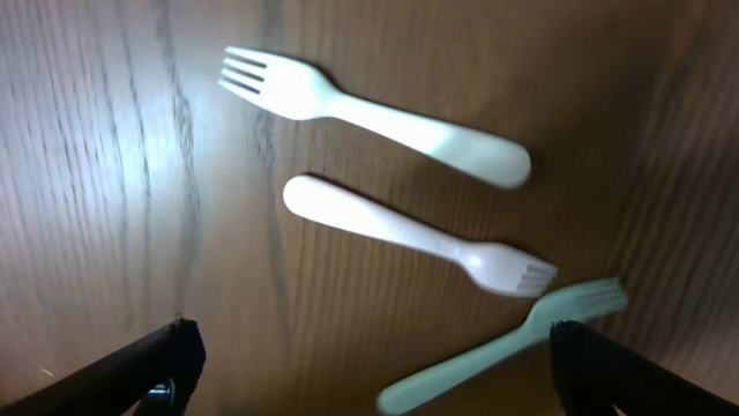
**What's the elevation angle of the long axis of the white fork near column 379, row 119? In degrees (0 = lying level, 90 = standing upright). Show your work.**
Ends: left column 221, row 64; right column 530, row 171
Axis, right to left (right, down, forward): [-0.95, -0.30, -0.12]
Up: [0.01, 0.32, -0.95]
Result: 1°

